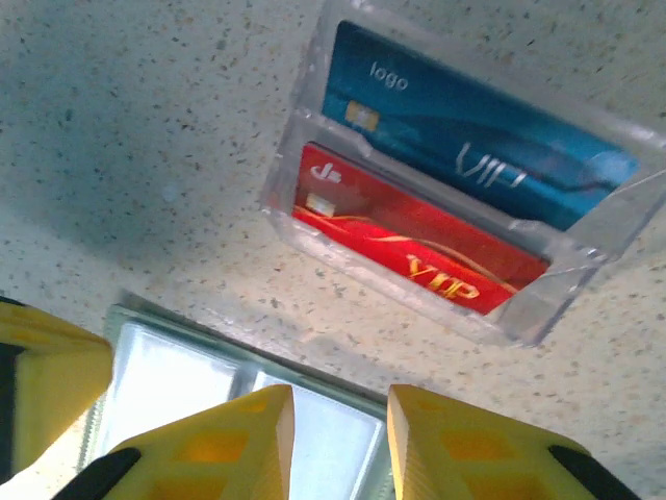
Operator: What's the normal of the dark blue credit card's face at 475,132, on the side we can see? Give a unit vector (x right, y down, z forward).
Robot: x=-0.44, y=0.71, z=-0.55
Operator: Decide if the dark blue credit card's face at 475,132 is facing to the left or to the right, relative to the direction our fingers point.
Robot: left
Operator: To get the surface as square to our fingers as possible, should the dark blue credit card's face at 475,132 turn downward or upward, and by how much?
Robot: turn it 26° up
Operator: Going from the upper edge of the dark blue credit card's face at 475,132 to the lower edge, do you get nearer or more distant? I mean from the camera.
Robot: more distant
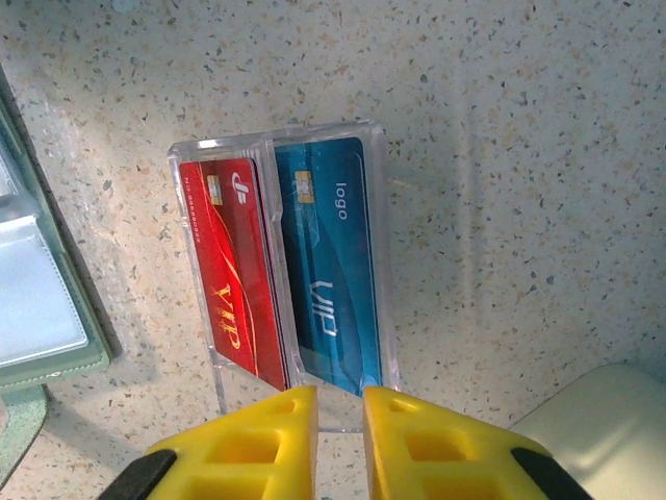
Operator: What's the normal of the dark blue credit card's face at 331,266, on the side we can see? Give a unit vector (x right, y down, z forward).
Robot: x=-0.68, y=0.24, z=-0.69
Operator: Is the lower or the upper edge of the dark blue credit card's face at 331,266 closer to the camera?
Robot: upper
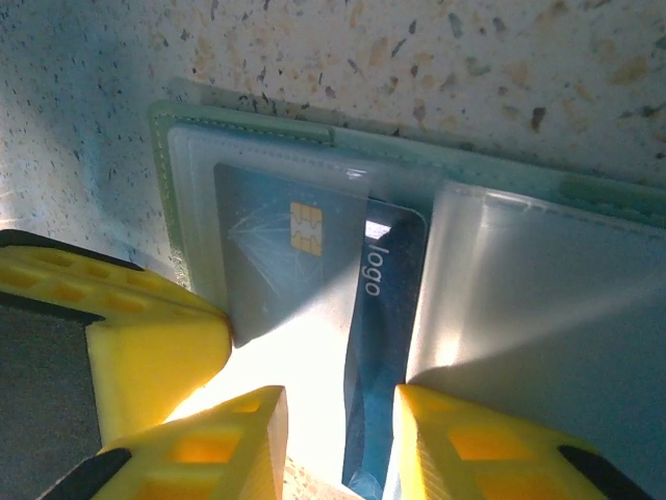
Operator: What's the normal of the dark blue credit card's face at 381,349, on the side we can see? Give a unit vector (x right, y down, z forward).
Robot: x=-0.61, y=0.33, z=-0.72
